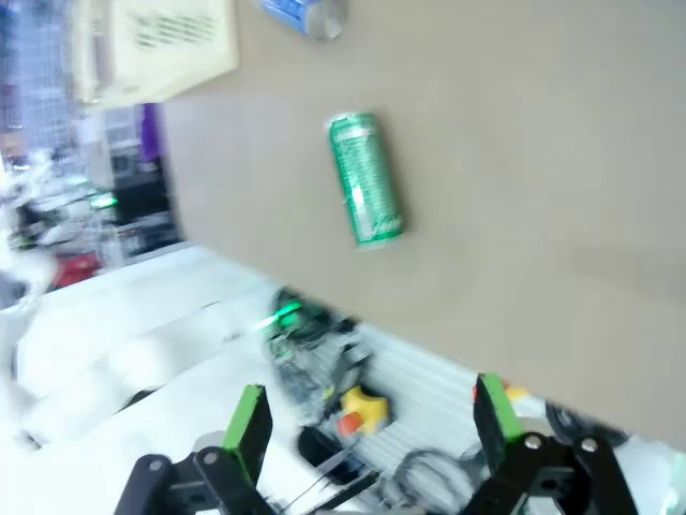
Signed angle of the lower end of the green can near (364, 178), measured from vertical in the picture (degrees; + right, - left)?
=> 16
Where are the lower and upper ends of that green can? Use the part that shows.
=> (382, 244) and (345, 113)
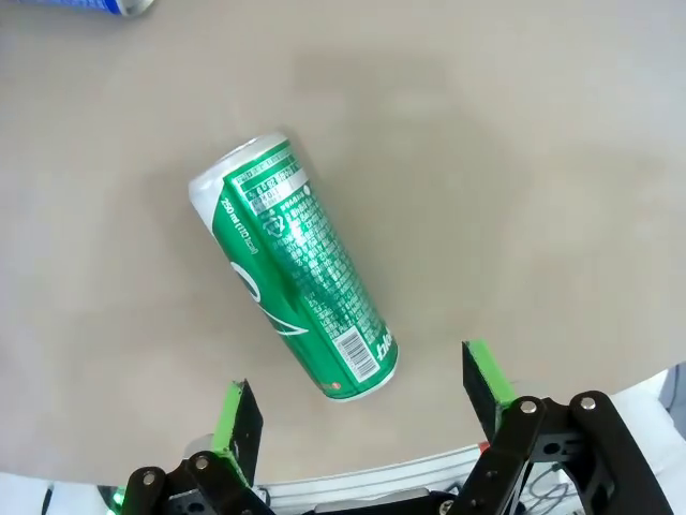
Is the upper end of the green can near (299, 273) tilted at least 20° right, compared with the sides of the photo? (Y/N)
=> N
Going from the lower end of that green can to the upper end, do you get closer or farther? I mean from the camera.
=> closer
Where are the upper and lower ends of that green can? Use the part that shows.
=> (228, 153) and (373, 391)
